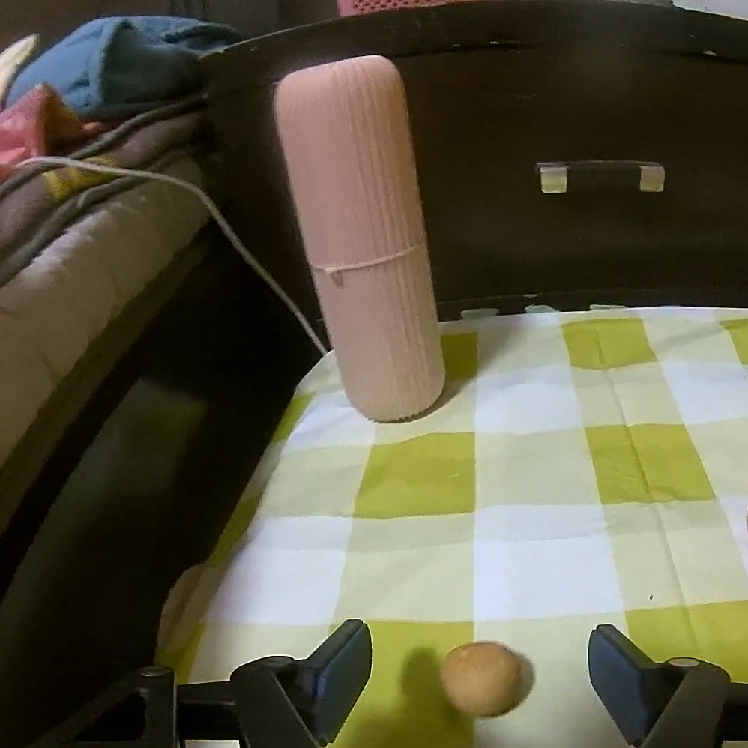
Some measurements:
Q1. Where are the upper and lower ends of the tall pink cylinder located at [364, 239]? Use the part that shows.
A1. [331, 62] and [402, 418]

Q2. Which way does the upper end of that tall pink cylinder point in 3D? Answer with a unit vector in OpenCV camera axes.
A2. x=-0.21, y=-0.86, z=-0.47

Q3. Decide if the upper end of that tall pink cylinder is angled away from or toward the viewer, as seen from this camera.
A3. Toward the viewer.

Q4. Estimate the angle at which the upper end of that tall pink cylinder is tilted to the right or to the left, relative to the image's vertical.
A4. 11 degrees to the left.

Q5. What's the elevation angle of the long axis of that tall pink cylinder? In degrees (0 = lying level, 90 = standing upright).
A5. 88 degrees.

